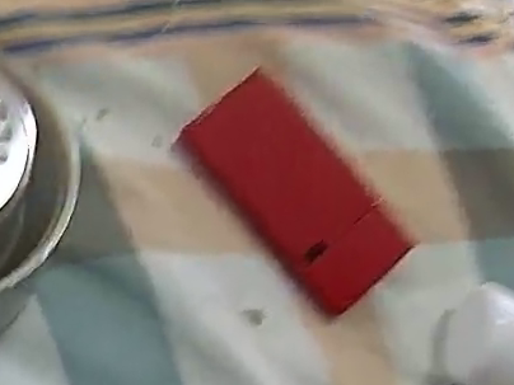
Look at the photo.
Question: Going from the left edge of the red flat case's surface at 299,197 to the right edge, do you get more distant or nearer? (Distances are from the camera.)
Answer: more distant

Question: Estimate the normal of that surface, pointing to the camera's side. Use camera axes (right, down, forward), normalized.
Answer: (0.31, -0.32, -0.90)

